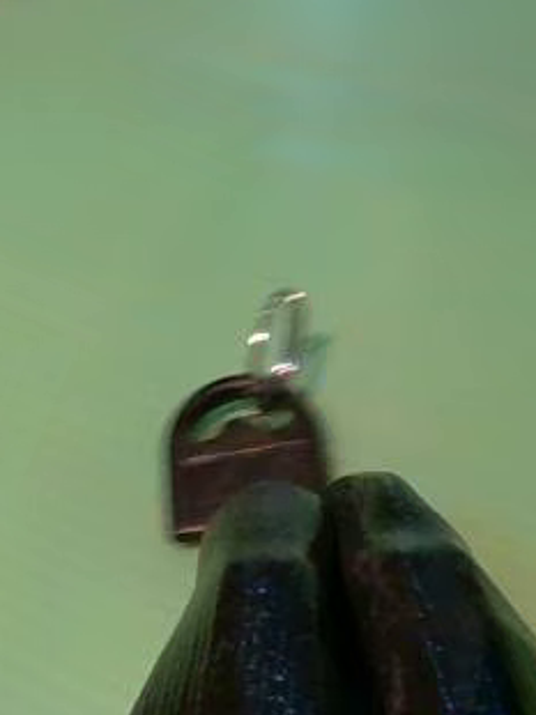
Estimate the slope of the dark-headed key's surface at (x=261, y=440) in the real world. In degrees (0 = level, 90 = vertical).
2 degrees
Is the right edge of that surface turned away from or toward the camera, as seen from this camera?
Toward the camera
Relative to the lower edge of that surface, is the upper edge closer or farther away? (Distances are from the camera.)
Farther away
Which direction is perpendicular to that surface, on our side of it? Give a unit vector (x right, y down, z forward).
[-0.17, -0.65, -0.74]
